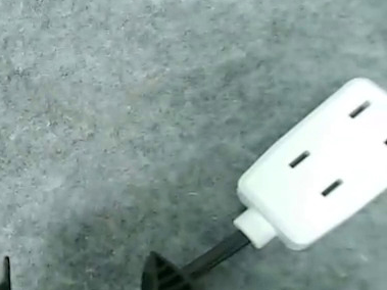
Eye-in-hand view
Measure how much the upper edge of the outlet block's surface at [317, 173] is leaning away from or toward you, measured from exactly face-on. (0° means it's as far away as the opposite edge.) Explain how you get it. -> Normal (right, down, forward): x=-0.14, y=-0.33, z=-0.93
Result: Away by 16 degrees.
